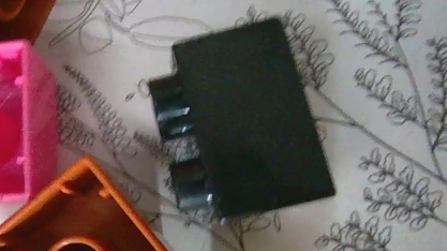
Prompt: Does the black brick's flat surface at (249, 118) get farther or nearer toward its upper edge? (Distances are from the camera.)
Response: Farther

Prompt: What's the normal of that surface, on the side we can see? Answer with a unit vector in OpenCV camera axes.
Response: (-0.02, -0.21, -0.98)

